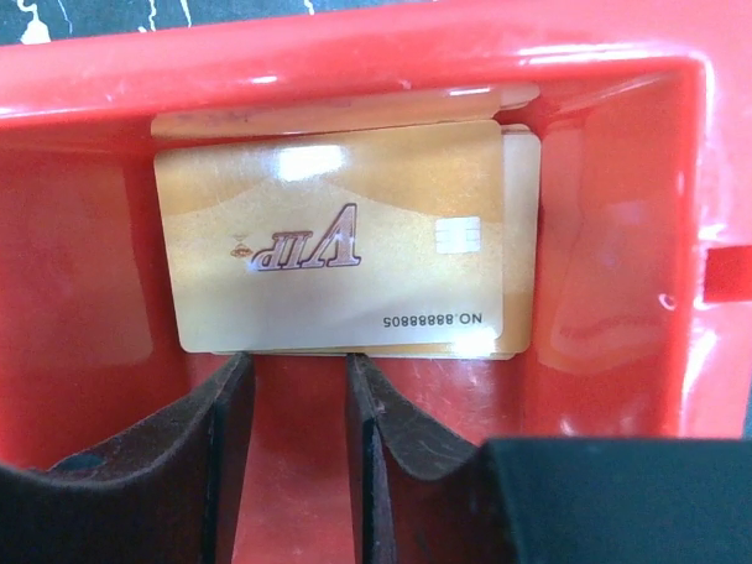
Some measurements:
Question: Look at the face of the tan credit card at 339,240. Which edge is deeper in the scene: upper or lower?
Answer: Lower

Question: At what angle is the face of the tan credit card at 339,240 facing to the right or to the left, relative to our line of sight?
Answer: Left by 4 degrees

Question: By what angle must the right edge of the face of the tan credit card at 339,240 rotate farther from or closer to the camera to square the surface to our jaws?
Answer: Turn it farther from the camera by 6 degrees

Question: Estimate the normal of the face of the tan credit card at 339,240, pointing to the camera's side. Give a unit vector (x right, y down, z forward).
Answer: x=0.00, y=0.25, z=-0.97

